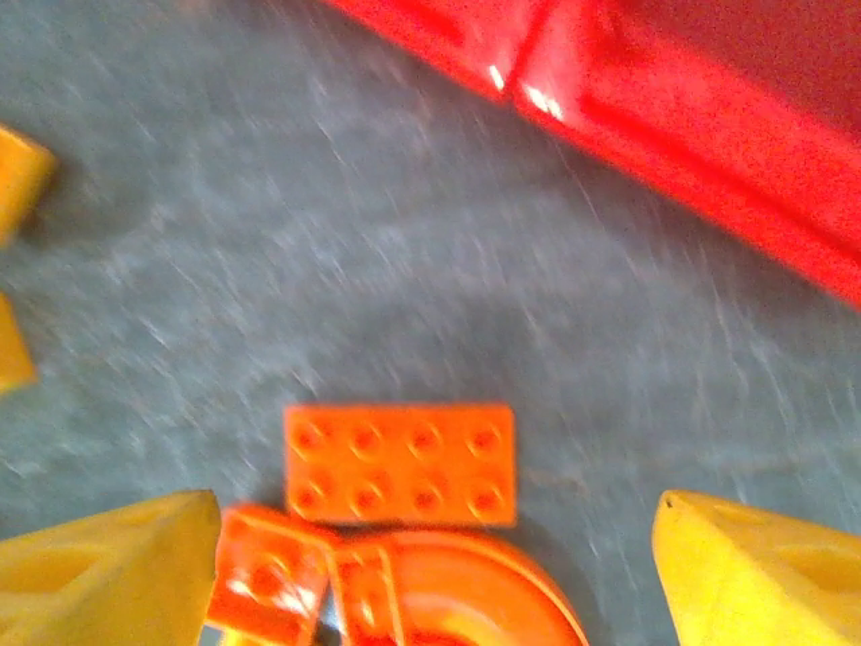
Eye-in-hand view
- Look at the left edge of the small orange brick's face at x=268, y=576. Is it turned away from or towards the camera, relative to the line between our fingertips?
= Away.
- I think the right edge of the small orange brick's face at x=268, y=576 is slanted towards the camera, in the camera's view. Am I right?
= Yep.
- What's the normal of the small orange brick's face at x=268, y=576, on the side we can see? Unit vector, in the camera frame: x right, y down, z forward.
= x=-0.16, y=-0.09, z=-0.98
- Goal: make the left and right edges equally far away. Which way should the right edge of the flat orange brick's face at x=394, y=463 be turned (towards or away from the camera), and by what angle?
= Turn it 11° away from the camera.
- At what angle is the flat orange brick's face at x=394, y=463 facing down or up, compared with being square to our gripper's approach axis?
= 32° up.
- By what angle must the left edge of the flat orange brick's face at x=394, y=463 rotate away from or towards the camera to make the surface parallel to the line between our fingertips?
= Turn it 6° towards the camera.
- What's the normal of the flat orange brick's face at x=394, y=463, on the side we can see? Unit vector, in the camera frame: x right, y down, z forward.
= x=-0.12, y=-0.10, z=-0.99
